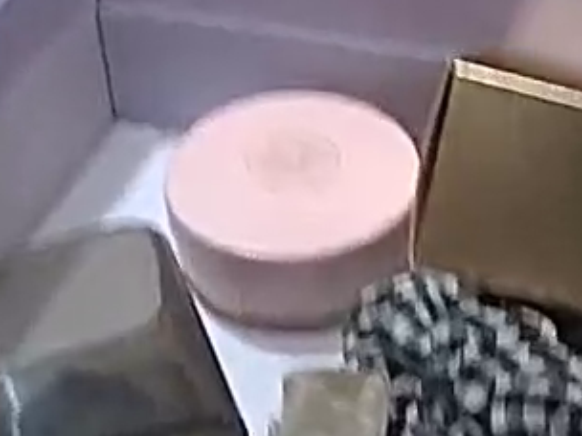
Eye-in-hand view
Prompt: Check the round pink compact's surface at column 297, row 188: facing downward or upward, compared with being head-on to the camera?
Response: Upward.

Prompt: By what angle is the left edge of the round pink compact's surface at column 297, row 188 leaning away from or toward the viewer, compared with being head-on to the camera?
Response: 4 degrees away from the viewer.

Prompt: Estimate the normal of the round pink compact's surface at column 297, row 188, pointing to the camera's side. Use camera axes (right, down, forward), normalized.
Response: [-0.05, -0.73, -0.68]

